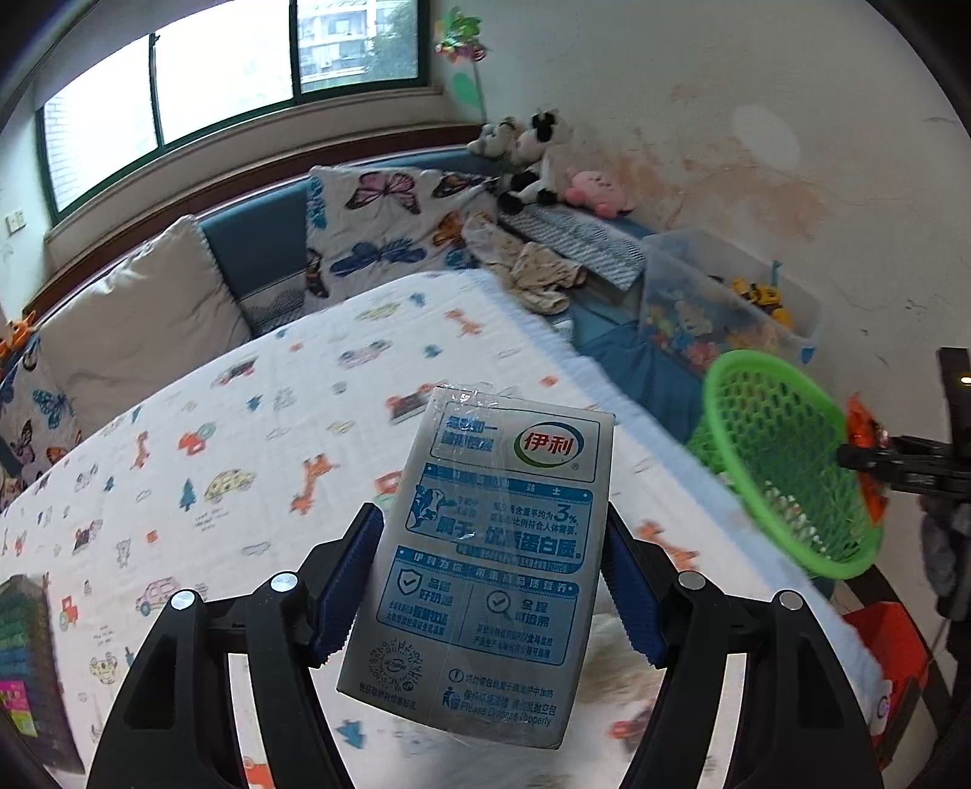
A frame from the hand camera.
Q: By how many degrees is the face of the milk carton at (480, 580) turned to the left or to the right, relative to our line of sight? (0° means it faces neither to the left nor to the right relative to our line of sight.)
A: Left by 4 degrees.
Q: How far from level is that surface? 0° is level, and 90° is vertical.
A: 8 degrees.
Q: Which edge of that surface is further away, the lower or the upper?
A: Upper.
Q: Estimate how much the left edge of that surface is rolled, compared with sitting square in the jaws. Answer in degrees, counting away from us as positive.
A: 5
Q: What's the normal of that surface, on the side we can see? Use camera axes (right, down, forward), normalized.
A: x=-0.06, y=-0.61, z=-0.79
